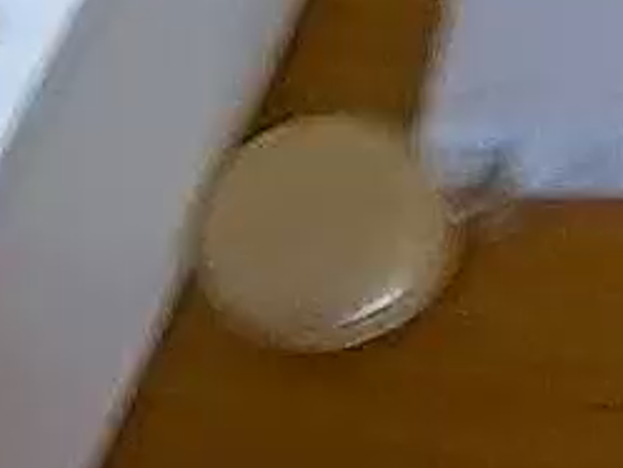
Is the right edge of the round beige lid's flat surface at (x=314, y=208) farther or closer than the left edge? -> closer
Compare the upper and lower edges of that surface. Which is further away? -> upper
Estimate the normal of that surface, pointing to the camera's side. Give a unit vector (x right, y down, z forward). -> x=-0.26, y=-0.39, z=-0.88
